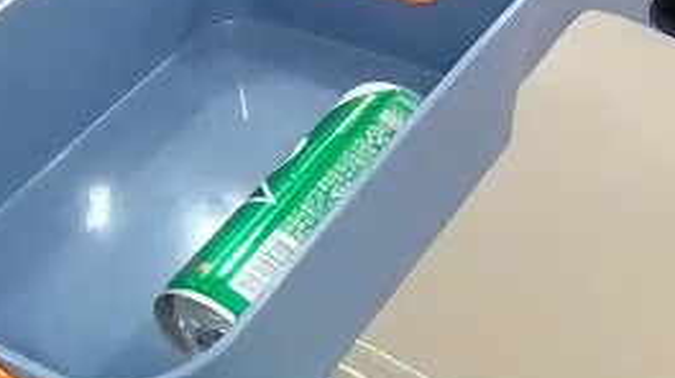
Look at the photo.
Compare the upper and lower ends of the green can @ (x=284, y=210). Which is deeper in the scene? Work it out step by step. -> Ends: upper (x=398, y=78); lower (x=171, y=343)
Axis, lower to upper (right, down, forward): [0.52, -0.63, 0.57]
Result: the upper end
